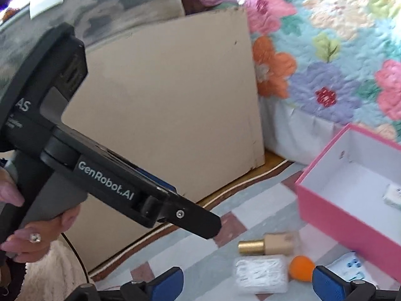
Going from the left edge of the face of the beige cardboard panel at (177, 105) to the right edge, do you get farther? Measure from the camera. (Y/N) Y
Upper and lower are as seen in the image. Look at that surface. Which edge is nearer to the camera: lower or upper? The upper edge.
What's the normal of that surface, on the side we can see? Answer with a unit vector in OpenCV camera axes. [0.44, 0.36, -0.82]
